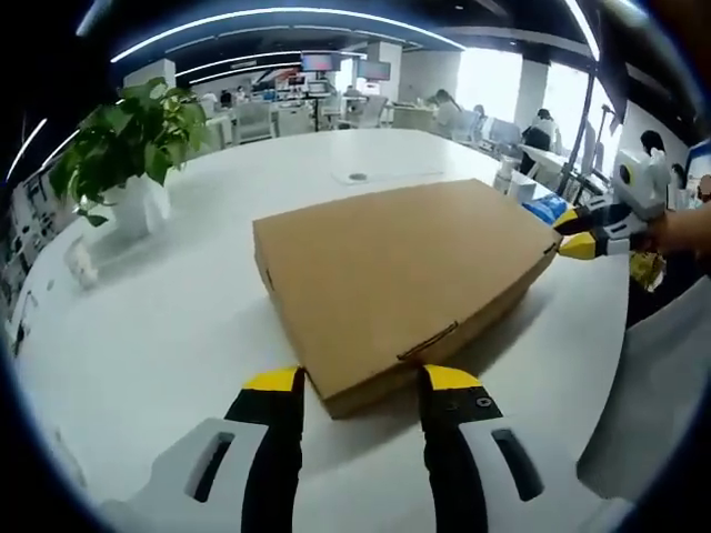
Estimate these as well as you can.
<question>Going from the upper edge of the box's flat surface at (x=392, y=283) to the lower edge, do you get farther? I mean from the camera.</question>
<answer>no</answer>
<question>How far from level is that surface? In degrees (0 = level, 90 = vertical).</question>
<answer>2 degrees</answer>
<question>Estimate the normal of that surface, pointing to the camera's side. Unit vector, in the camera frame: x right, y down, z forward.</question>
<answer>[0.05, -0.72, -0.70]</answer>
